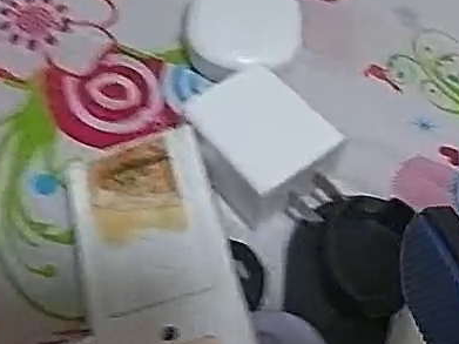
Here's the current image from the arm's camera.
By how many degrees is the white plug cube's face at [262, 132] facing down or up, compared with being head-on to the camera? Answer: 36° up
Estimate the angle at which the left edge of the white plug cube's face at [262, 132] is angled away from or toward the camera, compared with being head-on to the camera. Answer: 8° toward the camera
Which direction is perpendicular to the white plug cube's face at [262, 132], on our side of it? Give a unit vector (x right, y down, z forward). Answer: x=0.08, y=-0.54, z=-0.84
